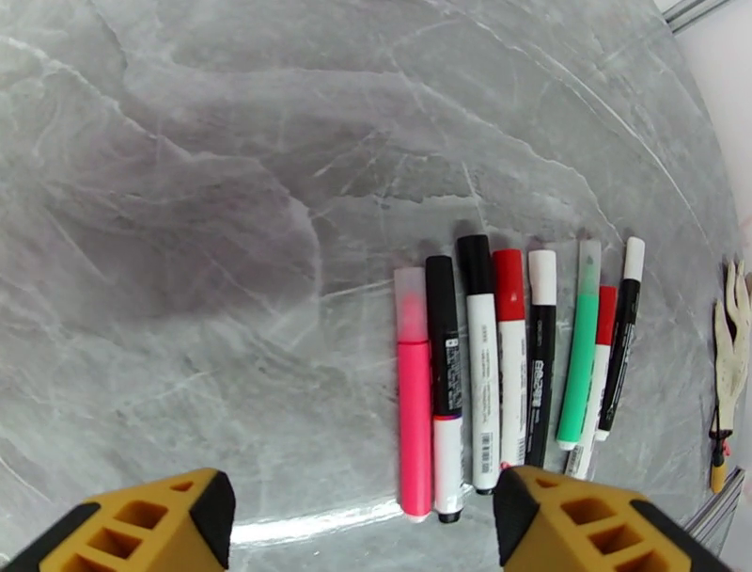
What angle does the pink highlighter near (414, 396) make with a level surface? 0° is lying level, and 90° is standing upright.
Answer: 0°.
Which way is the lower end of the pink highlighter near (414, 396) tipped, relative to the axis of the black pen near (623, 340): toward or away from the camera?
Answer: Away.
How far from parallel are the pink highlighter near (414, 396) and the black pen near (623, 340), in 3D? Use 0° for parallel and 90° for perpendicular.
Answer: 19°.
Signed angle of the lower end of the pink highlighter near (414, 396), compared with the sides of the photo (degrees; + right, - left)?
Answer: 1
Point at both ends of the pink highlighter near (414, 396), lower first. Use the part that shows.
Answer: (415, 521) and (410, 267)
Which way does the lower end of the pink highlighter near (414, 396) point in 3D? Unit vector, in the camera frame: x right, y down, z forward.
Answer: [0.04, 1.00, -0.06]
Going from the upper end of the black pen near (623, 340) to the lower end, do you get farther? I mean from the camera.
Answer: Nope.
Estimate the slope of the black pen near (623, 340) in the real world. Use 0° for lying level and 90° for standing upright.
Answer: 2°.
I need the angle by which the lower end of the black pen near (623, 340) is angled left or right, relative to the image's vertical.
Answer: Left by 10°.
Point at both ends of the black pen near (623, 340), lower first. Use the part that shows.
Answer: (599, 441) and (634, 237)
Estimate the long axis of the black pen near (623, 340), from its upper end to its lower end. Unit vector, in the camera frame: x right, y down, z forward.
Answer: [-0.27, 0.95, -0.16]
